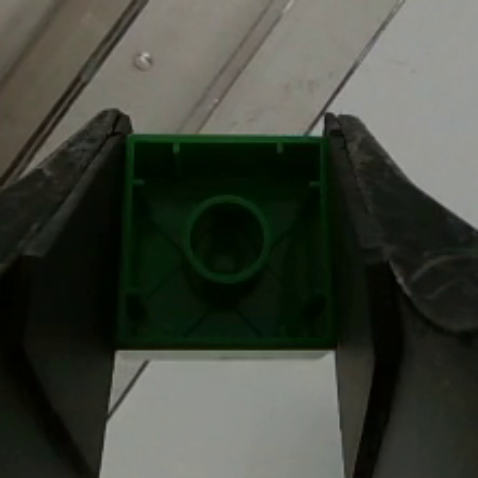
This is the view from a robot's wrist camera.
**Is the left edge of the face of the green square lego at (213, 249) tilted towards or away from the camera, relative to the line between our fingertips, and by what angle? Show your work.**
Normal (right, down, forward): x=-0.01, y=-0.26, z=-0.97
Line between the fingertips: x=1.00, y=0.01, z=-0.03
Result: Towards the camera by 1°

